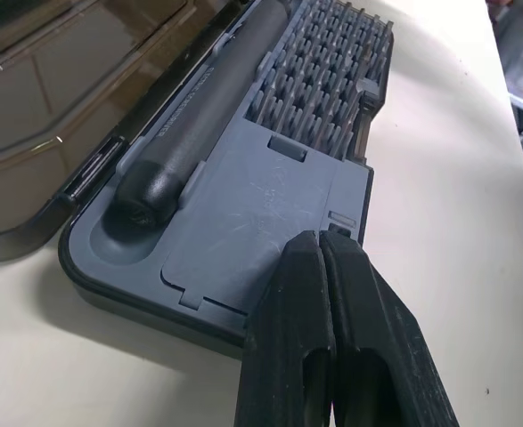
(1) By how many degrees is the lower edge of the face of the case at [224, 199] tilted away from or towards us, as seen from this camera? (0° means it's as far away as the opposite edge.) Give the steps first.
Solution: Normal (right, down, forward): x=0.16, y=-0.56, z=-0.81
Result: 36 deg towards
